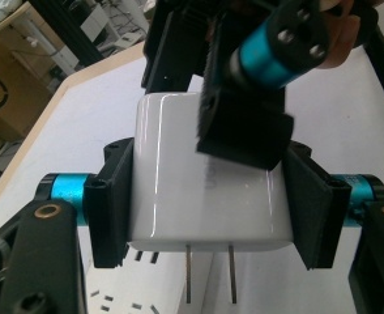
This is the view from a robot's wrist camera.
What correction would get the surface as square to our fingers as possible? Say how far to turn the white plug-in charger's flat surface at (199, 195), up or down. turn it down by 37 degrees
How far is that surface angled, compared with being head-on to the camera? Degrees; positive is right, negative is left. 3
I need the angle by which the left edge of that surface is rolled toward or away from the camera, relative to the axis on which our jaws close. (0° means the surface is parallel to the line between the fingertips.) away by 1 degree
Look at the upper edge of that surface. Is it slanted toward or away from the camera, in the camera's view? away
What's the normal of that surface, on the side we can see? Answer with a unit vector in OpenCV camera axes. [0.02, -0.34, -0.94]
